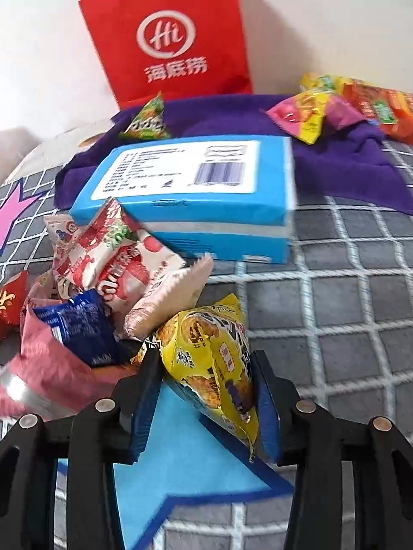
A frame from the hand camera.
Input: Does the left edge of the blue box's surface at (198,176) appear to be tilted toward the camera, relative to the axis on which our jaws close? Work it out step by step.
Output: Normal (right, down, forward): x=-0.17, y=-0.51, z=-0.84
Line between the fingertips: x=1.00, y=0.00, z=0.01
Result: no
